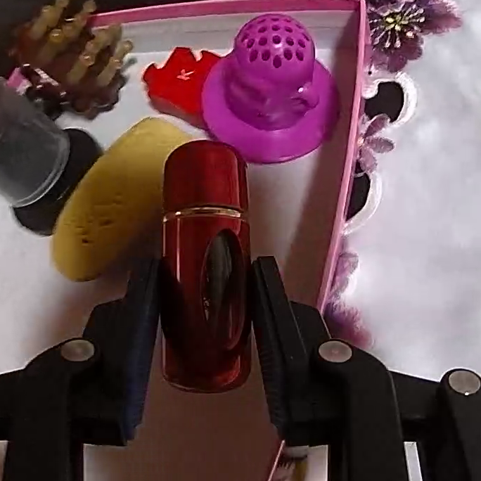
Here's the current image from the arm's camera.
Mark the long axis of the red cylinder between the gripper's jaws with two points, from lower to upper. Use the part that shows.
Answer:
(208, 392) and (204, 140)
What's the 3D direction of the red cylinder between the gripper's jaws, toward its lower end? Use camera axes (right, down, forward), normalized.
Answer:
(0.04, 0.98, -0.18)
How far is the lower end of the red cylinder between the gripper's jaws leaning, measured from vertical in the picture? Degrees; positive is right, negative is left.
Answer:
1
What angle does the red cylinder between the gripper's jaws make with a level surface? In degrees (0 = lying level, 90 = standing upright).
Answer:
8°
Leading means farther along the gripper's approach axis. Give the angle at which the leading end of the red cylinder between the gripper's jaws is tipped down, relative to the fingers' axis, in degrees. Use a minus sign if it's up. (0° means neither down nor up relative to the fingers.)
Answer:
-53
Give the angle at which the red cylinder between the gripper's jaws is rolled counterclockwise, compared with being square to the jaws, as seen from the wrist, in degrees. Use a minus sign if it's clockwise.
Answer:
1
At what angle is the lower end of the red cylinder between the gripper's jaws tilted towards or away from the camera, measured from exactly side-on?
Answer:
towards the camera by 8°
